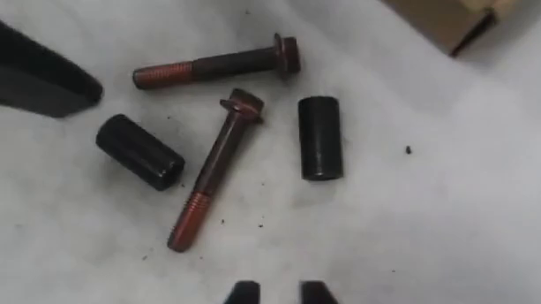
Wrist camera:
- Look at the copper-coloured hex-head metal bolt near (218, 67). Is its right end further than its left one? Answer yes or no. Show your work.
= Ends: right (299, 52); left (134, 82)
Axis, left to right (right, down, forward): (0.98, -0.16, -0.11)
Result: No
